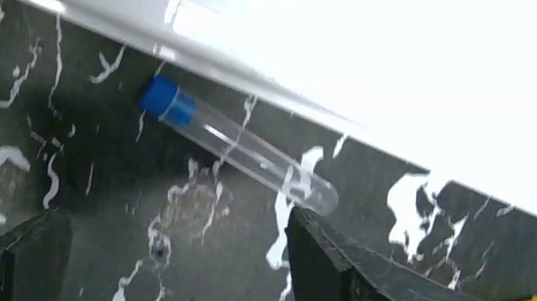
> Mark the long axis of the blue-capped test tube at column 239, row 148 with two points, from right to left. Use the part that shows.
column 334, row 208 and column 146, row 88
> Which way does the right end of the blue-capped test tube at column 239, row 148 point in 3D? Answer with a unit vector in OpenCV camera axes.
x=0.76, y=0.49, z=0.43
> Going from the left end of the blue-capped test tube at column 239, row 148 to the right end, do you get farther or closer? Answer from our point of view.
farther
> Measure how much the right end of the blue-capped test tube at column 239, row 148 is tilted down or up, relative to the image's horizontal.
down by 32 degrees
